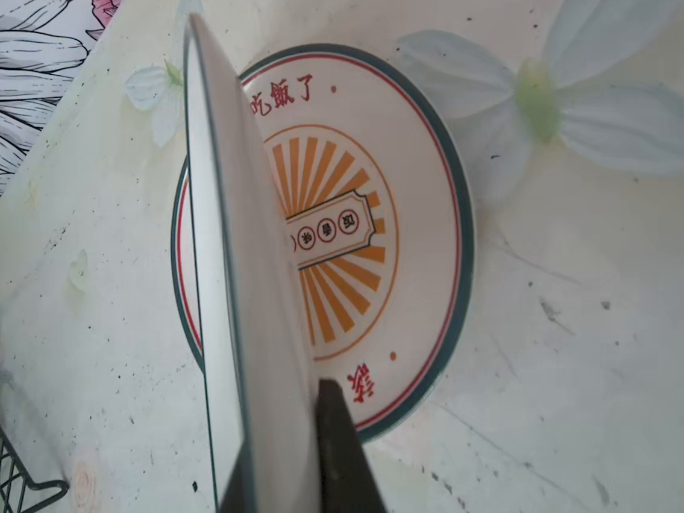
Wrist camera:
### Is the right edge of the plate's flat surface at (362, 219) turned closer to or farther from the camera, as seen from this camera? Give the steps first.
Normal (right, down, forward): x=-0.51, y=0.05, z=-0.86
Result: closer

